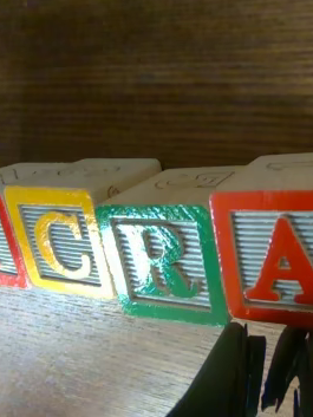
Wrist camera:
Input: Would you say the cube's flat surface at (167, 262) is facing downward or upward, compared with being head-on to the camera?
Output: down
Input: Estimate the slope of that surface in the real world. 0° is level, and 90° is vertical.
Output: 2 degrees
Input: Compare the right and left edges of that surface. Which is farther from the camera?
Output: left
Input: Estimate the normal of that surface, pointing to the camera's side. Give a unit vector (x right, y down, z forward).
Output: [-0.54, 0.38, -0.76]
